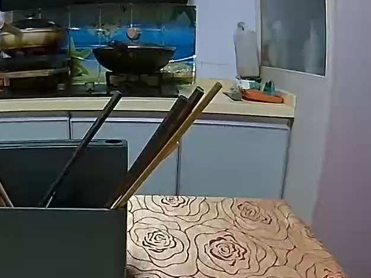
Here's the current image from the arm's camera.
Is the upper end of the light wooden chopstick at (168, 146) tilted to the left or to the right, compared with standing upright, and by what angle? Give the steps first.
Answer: Ends: upper (220, 83); lower (114, 210)
Axis, lower to upper (right, down, forward): (0.62, -0.73, -0.30)
Up: (0.05, -0.97, -0.23)
Result: To the right by 36 deg
